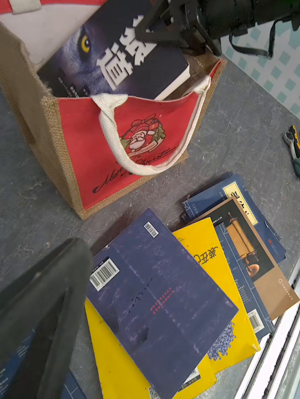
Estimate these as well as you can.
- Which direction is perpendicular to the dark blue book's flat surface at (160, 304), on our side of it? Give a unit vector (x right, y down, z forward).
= [-0.12, -0.40, -0.91]
